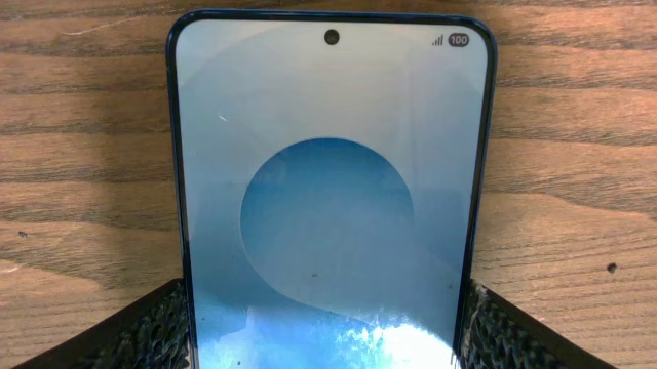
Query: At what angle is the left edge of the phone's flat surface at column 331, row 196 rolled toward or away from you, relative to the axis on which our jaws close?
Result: 1° toward me
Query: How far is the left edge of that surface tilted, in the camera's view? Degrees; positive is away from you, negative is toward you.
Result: -1
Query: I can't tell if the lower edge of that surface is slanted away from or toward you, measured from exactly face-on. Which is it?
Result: away from me
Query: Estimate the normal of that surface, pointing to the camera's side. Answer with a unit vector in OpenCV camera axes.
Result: (0.02, 0.25, -0.97)
